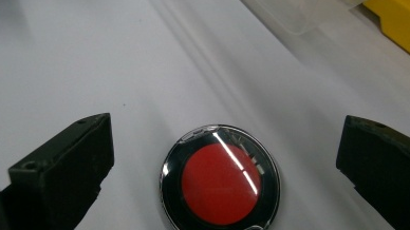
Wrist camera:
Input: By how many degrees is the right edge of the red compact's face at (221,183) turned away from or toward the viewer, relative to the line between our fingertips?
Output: toward by 2 degrees
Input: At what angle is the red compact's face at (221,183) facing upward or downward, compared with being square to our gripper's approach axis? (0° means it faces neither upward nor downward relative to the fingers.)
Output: up by 41 degrees
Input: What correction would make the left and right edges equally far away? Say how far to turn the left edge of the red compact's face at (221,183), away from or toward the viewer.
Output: turn it away from the viewer by 3 degrees
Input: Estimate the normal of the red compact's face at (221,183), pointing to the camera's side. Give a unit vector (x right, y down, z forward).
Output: [-0.01, -0.36, -0.93]
